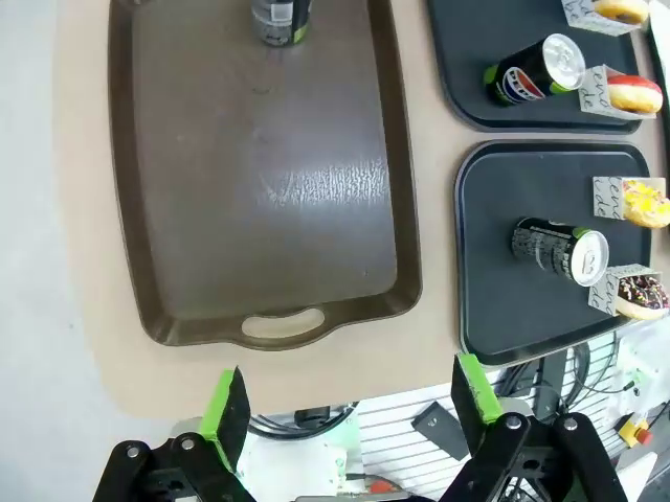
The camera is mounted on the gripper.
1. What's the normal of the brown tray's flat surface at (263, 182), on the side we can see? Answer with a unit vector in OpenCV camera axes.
(0.12, 0.18, -0.98)
